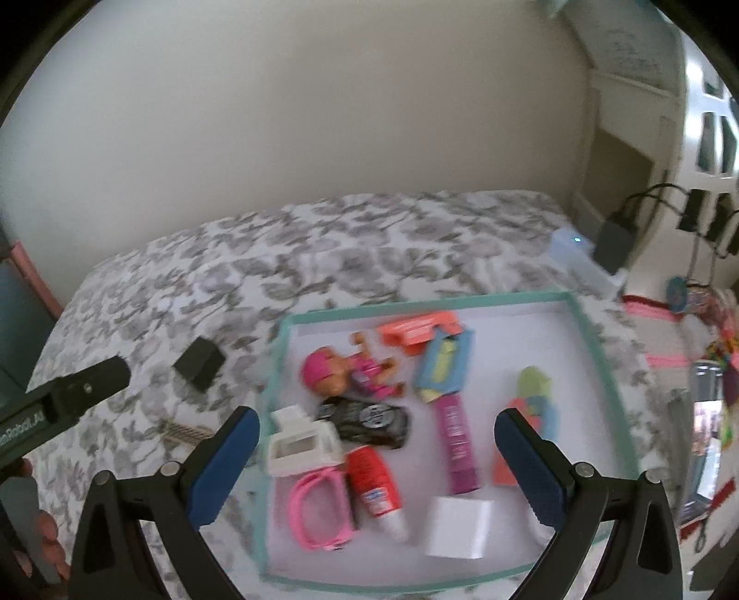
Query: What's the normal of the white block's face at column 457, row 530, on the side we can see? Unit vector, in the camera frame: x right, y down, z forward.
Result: (-0.09, -0.65, -0.75)
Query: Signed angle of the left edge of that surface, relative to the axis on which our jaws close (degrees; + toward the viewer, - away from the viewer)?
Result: -5
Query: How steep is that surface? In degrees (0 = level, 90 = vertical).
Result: 3 deg.
